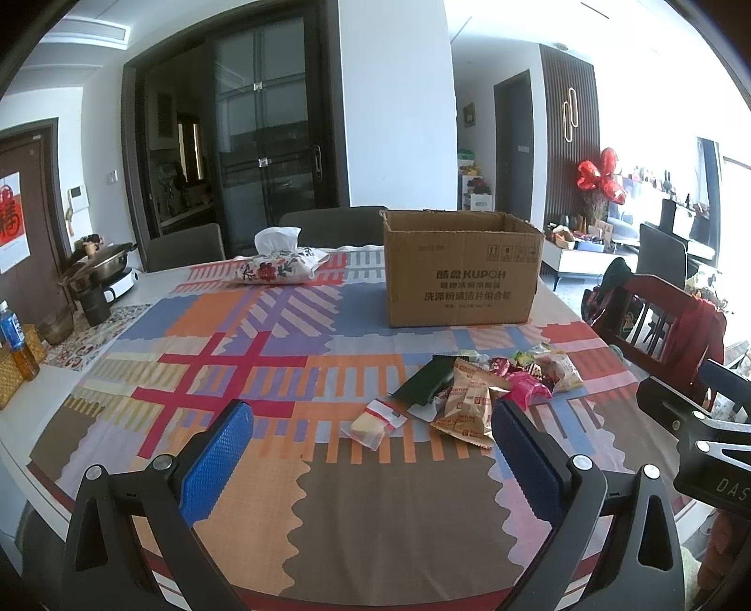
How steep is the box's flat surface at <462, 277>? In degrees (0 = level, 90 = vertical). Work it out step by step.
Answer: Normal (right, down, forward): (-0.02, 0.51, -0.86)
Up: (-0.05, -0.88, -0.47)
Result: 88 degrees
